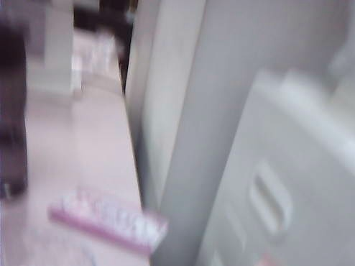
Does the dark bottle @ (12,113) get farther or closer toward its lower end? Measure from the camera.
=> farther
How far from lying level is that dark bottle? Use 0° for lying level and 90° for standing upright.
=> 87°
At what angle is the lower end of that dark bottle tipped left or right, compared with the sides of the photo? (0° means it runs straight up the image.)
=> 0°
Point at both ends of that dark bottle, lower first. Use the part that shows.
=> (14,198) and (12,24)
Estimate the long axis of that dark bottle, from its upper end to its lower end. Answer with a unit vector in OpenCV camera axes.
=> x=-0.23, y=0.88, z=0.42
